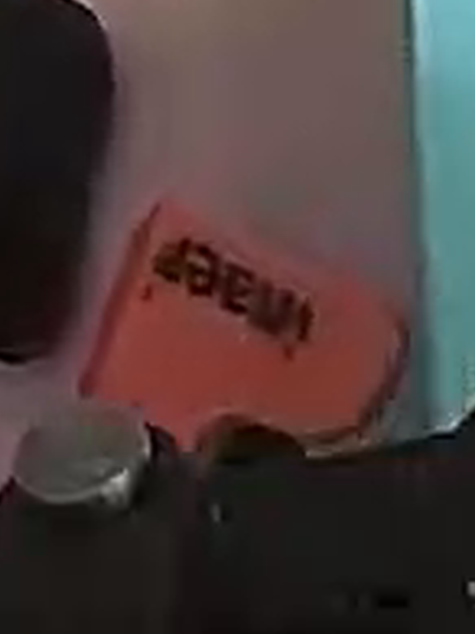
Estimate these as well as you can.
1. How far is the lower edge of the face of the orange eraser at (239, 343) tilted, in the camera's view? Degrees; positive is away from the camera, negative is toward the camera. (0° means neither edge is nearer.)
-4
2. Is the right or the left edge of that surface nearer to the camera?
right
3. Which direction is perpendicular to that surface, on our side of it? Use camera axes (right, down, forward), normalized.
(-0.47, -0.07, -0.88)
